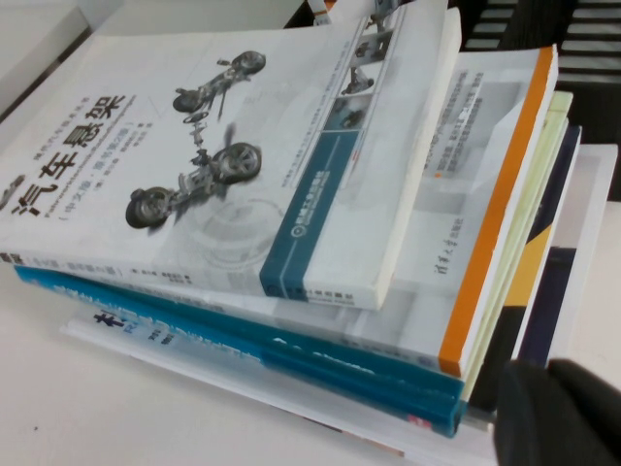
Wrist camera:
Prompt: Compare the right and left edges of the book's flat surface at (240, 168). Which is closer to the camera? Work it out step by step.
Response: Normal (right, down, forward): [-0.28, -0.63, -0.72]
Result: right

